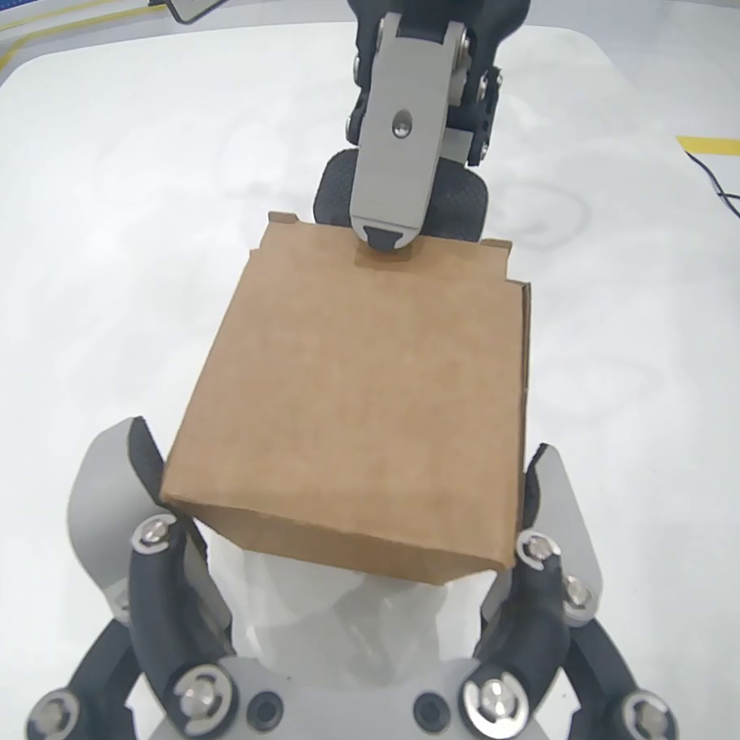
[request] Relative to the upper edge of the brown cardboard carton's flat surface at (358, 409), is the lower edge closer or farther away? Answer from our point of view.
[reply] Closer
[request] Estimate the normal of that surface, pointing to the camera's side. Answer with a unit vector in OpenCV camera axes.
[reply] [0.03, -0.59, -0.81]
